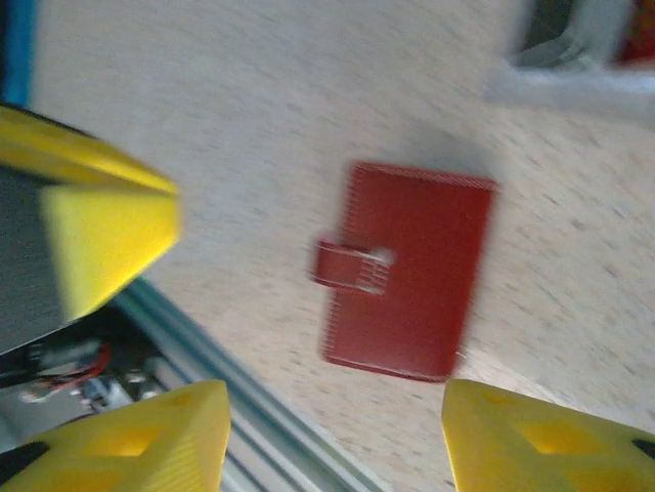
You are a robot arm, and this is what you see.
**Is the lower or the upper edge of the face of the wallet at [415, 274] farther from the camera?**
The lower edge

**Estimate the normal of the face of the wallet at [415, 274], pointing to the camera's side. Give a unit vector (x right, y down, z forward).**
(-0.11, 0.17, -0.98)

